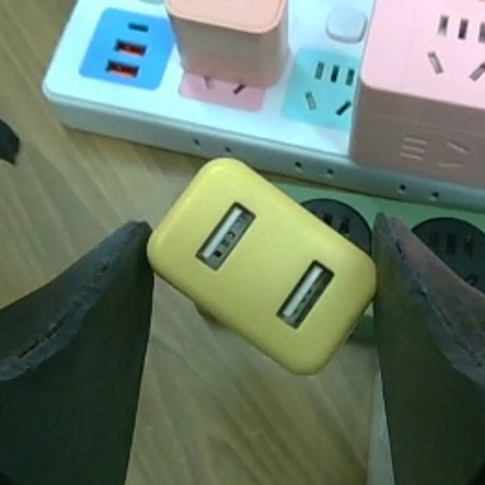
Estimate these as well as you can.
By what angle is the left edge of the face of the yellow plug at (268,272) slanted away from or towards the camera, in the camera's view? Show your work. Normal (right, down, forward): x=0.05, y=-0.05, z=-1.00
Result: towards by 5°
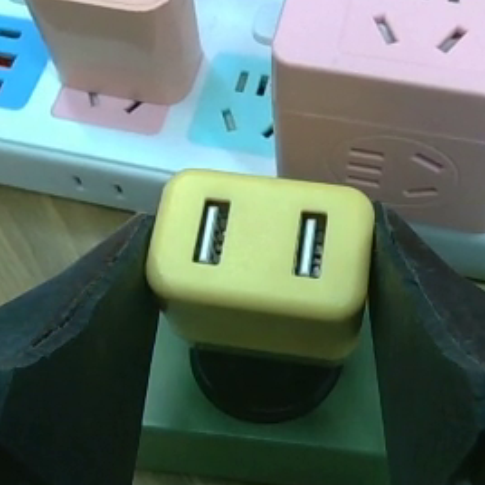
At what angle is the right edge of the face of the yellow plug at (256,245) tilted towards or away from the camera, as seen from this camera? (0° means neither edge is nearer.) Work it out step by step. Normal (right, down, forward): x=-0.06, y=-0.31, z=-0.95
Result: towards by 3°
